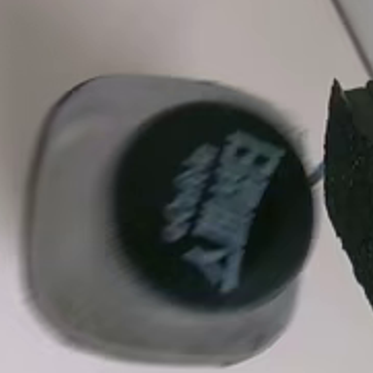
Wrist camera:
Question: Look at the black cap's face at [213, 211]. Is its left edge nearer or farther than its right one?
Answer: nearer

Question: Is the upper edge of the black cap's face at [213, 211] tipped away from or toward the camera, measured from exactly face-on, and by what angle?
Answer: away from the camera by 5 degrees

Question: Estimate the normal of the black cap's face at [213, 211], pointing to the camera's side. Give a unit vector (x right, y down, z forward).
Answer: x=0.13, y=-0.11, z=-0.99

